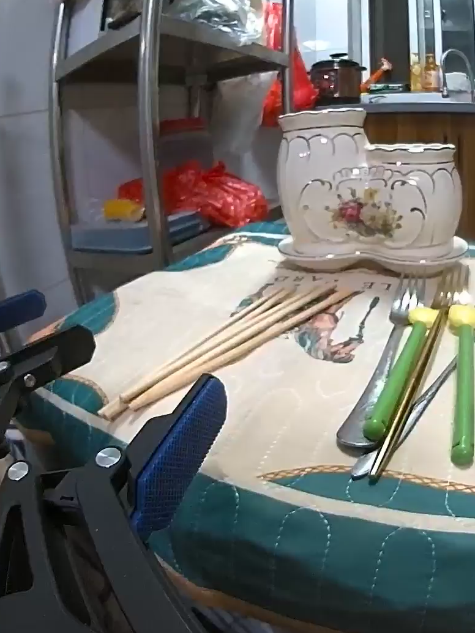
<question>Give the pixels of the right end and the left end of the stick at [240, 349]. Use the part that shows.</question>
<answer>[353, 289] and [129, 407]</answer>
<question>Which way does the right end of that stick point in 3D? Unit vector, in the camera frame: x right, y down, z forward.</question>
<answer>[0.80, -0.36, 0.48]</answer>
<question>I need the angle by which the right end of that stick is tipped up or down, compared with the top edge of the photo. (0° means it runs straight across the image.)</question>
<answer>28 deg up</answer>
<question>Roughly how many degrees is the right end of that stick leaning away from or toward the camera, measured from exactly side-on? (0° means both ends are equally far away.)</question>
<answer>30 deg away</answer>
